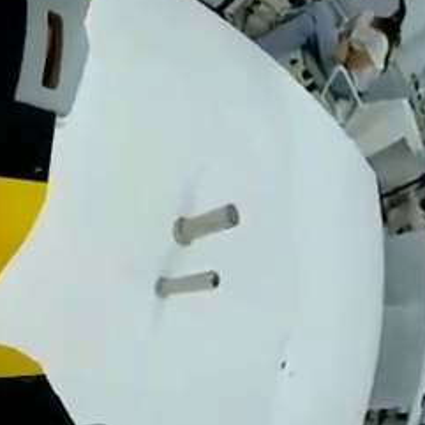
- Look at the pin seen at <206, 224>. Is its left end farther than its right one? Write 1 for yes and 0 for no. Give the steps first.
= Ends: left <174, 234>; right <238, 213>
Axis, right to left (right, down, forward): (-0.76, 0.23, 0.60)
Result: 1
